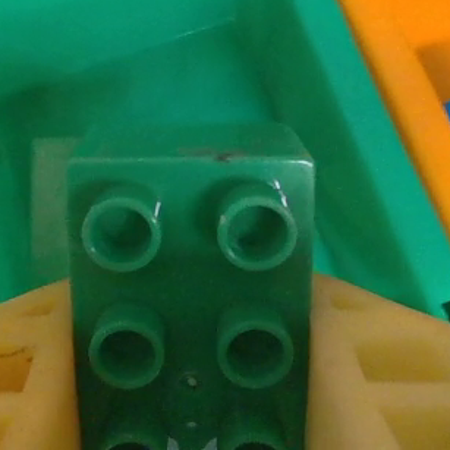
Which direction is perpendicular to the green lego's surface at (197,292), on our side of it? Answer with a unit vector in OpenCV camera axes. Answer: x=0.03, y=0.36, z=-0.93
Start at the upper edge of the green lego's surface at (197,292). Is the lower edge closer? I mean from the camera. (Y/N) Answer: N
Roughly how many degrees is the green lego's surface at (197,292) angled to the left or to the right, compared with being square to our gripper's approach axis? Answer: Left by 2 degrees
